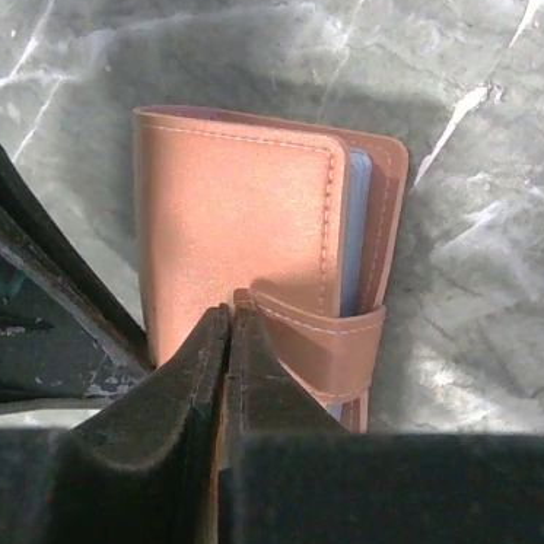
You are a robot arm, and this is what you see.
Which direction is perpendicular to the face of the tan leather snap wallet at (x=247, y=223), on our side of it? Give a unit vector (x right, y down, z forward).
(-0.54, 0.20, -0.81)

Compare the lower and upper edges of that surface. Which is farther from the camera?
Lower.

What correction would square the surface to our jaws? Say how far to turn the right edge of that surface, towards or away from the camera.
Turn it 34° away from the camera.

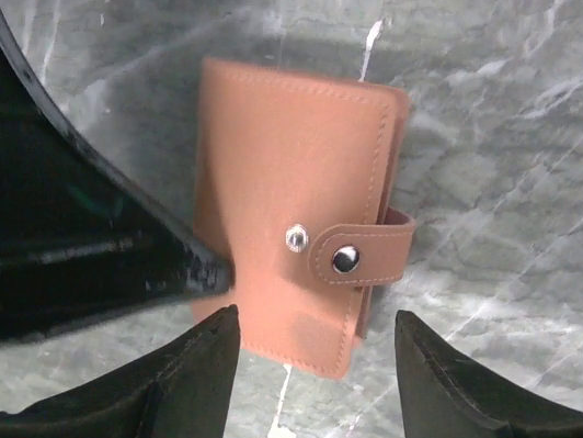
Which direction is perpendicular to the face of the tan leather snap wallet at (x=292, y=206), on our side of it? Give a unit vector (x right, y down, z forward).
(-0.43, 0.26, -0.87)

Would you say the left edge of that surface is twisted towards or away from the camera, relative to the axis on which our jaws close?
Away.

